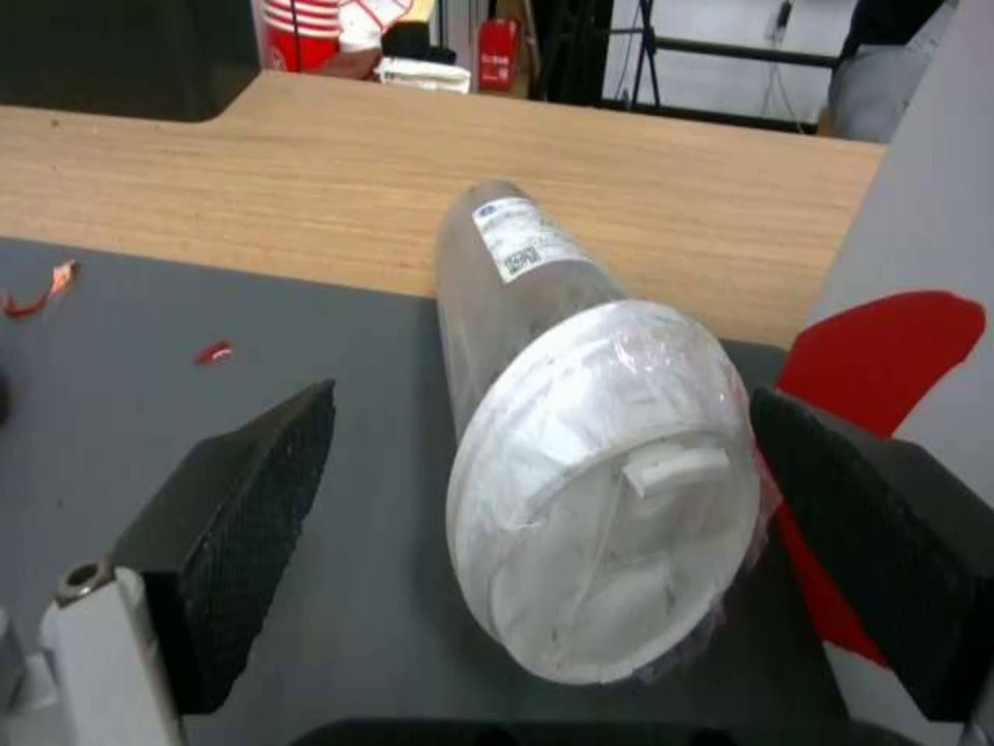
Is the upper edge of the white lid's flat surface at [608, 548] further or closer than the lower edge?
closer
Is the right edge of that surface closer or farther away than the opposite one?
farther away
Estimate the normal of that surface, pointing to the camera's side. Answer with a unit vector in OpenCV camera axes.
(0.19, 0.54, -0.82)
